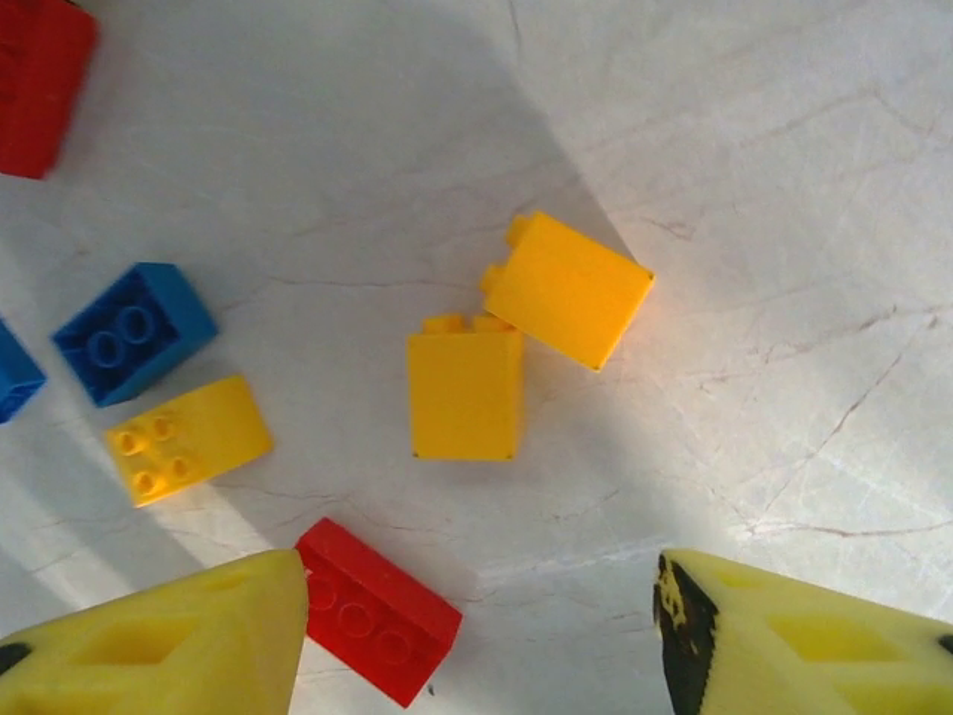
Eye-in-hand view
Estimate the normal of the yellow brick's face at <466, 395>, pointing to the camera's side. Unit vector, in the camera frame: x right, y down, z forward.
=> x=-0.17, y=0.14, z=-0.98
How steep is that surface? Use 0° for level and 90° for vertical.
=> 1 deg
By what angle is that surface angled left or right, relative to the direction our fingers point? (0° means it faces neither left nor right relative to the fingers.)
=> left by 10 deg
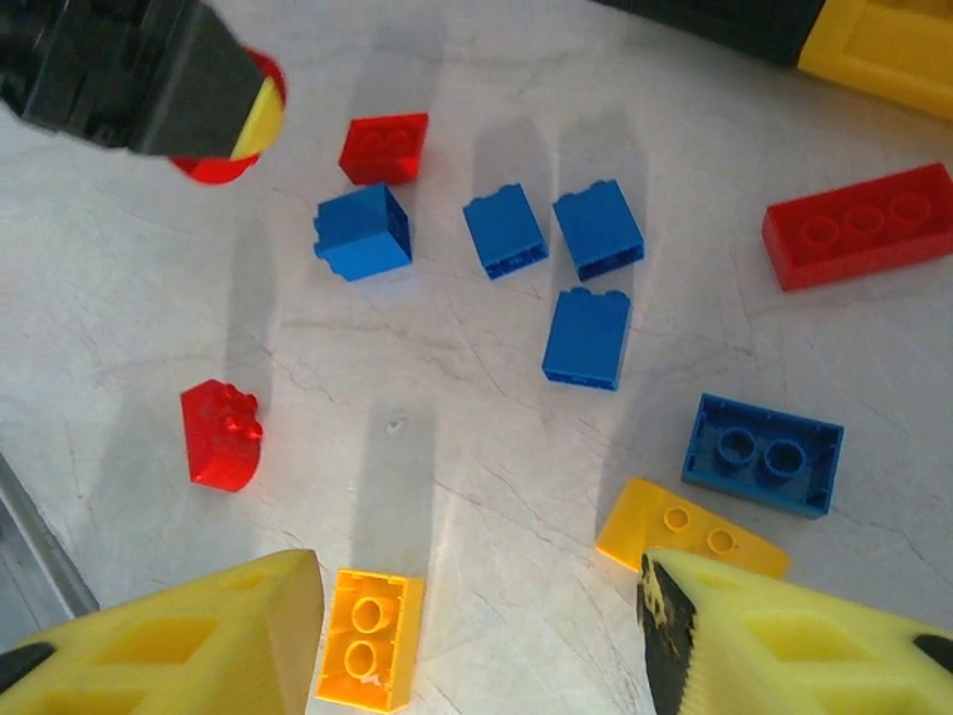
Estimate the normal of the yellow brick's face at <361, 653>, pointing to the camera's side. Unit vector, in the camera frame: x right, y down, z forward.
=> x=-0.23, y=-0.43, z=-0.87
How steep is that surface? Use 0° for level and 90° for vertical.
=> 5 deg
